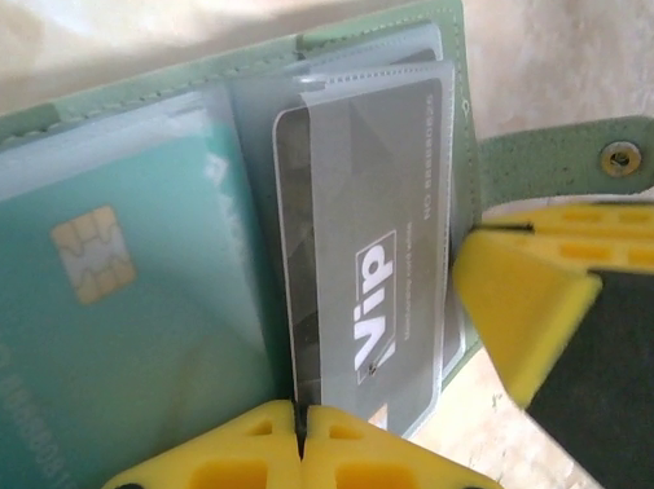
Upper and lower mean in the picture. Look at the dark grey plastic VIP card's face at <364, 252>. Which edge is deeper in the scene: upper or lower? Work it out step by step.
Normal (right, down, forward): (0.76, 0.18, -0.63)
Result: Lower.
